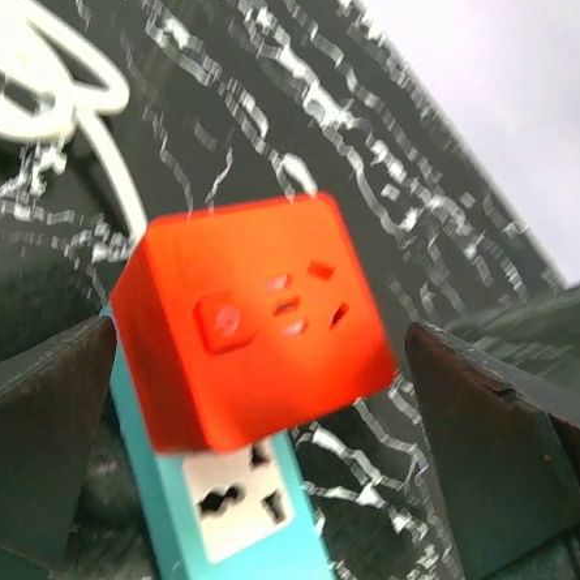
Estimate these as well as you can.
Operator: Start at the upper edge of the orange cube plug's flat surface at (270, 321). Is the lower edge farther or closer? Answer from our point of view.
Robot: closer
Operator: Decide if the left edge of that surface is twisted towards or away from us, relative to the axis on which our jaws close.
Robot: towards
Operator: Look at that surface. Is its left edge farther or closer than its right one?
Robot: closer
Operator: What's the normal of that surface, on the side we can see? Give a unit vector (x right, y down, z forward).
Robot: [0.44, -0.26, -0.86]
